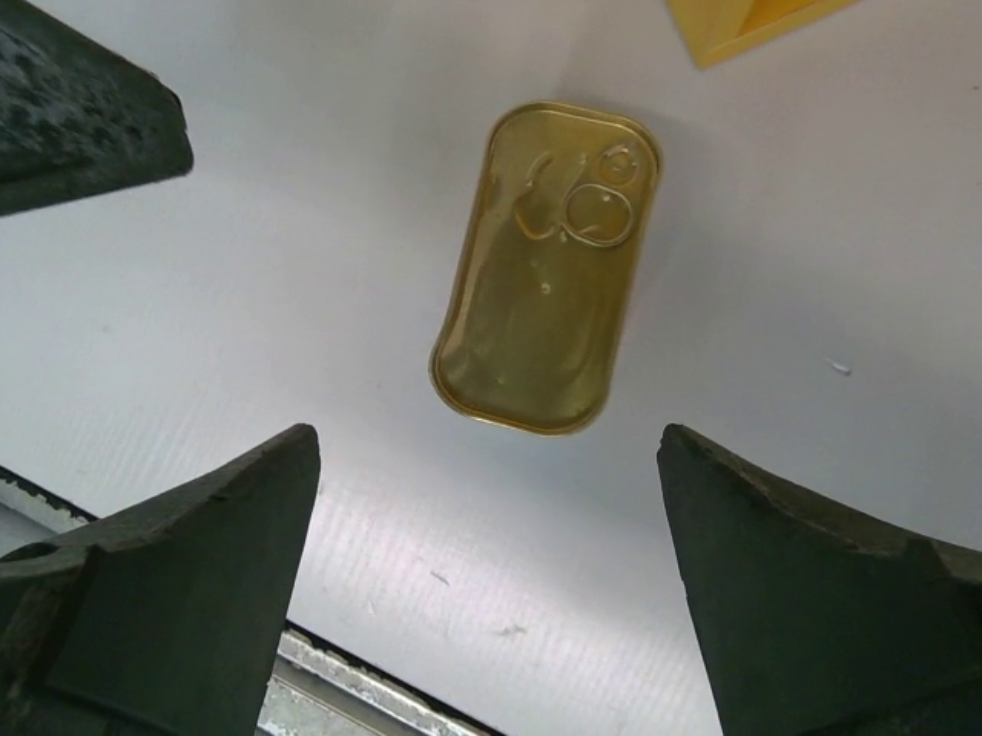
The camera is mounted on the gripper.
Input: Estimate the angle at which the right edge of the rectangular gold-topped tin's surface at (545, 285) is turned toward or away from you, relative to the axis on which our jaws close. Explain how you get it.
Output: Normal (right, down, forward): (-0.12, -0.09, -0.99)
Line between the fingertips: (1.00, 0.00, 0.00)
Result: toward by 7 deg
